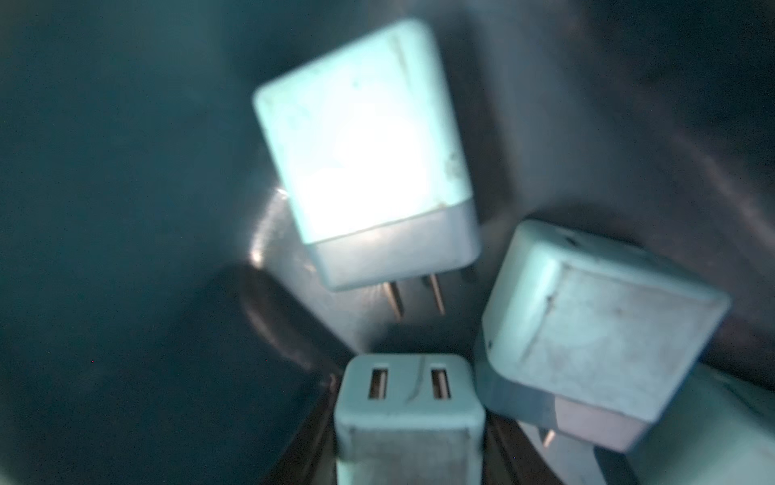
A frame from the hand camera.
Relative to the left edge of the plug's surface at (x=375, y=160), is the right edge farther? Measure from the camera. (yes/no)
no
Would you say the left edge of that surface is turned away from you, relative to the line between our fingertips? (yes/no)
yes
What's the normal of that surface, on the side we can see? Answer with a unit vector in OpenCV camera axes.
x=-0.18, y=0.32, z=-0.93
